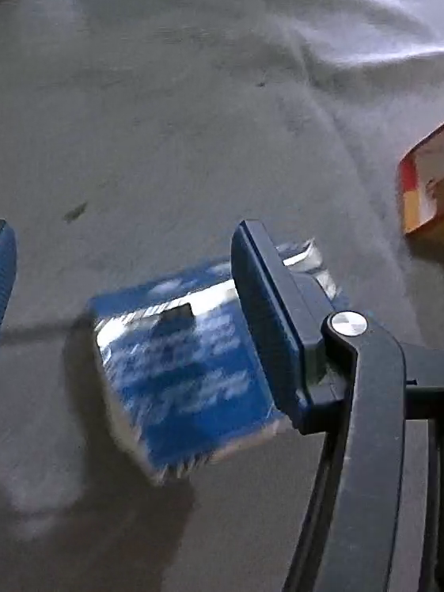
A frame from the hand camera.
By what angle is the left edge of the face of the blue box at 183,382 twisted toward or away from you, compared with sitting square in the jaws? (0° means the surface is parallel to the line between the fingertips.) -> toward me by 9°
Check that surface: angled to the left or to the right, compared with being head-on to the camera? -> to the right
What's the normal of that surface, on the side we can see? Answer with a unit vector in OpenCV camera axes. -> x=0.36, y=-0.20, z=-0.91
